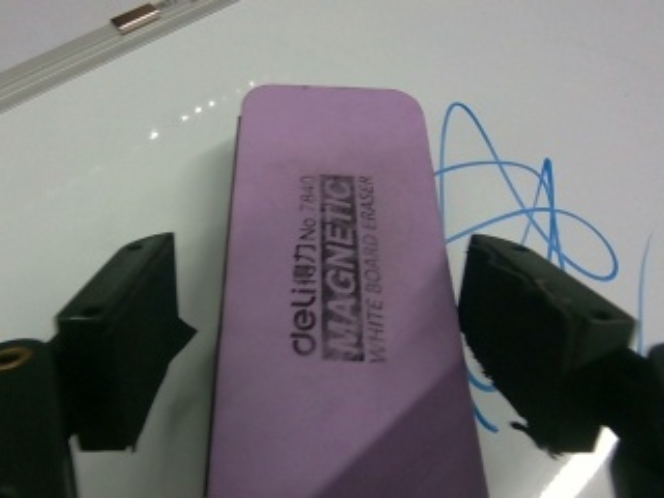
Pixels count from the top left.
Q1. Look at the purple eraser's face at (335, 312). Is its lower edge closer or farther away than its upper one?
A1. closer

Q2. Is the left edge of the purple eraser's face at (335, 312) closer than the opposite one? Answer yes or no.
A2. yes

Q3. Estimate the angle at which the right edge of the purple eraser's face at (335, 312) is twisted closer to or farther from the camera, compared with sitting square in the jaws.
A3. 2 deg farther

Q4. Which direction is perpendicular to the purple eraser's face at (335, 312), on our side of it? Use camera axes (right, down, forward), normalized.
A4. x=0.14, y=-0.49, z=-0.86

